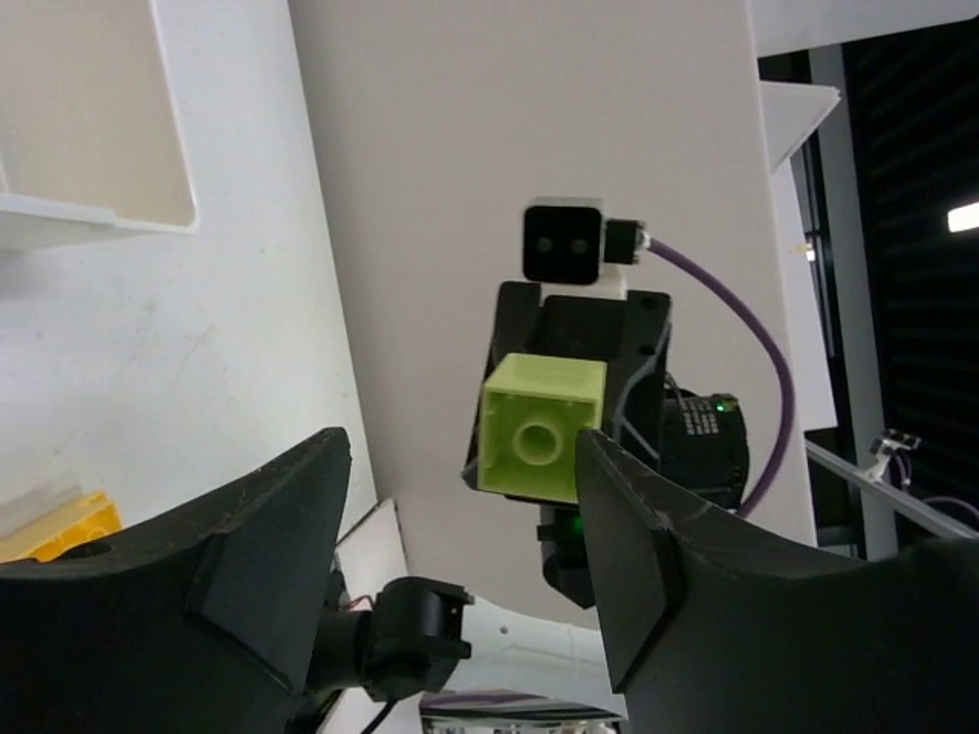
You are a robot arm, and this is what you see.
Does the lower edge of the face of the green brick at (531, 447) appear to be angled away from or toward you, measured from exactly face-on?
Away
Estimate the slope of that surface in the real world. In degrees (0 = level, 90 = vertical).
87°
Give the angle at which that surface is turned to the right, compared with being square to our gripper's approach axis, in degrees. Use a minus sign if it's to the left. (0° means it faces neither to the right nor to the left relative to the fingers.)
-12
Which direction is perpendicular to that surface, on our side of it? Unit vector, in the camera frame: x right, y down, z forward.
x=-0.18, y=0.23, z=-0.96
